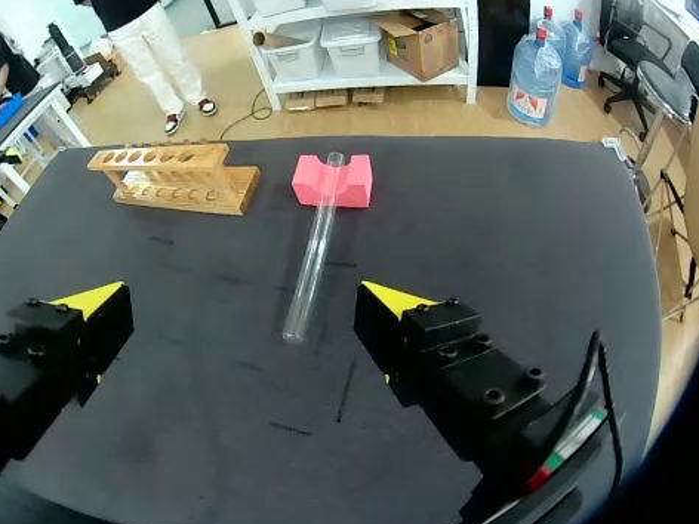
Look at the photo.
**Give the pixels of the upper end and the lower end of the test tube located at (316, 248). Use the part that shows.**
(337, 152) and (290, 343)

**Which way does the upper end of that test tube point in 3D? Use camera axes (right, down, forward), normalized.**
x=0.18, y=-0.94, z=0.28

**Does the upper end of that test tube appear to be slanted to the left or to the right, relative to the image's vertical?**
to the right

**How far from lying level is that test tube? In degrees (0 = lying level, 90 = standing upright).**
9°

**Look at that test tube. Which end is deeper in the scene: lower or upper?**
the upper end

